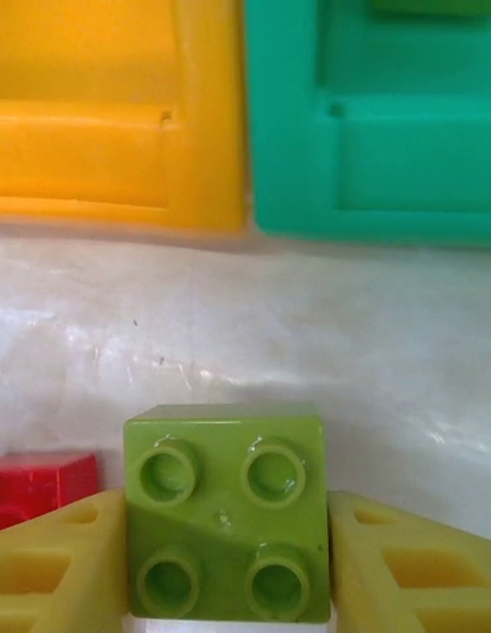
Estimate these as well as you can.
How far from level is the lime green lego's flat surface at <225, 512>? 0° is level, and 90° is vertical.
3°
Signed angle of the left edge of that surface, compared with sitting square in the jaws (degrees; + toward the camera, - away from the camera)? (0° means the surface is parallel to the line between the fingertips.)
-9
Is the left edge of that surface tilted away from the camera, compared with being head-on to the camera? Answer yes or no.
Yes
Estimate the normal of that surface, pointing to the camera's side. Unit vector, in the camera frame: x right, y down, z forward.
[-0.10, -0.08, -0.99]
